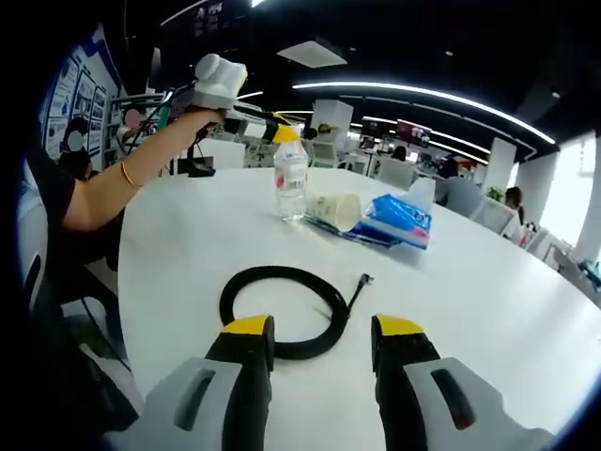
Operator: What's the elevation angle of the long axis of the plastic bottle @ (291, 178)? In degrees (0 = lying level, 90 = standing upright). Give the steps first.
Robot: Ends: lower (293, 220); upper (289, 136)
Axis, upper to lower (right, down, forward): (0.05, 0.86, 0.50)
Up: (0.14, -0.90, -0.42)
Result: 78 degrees
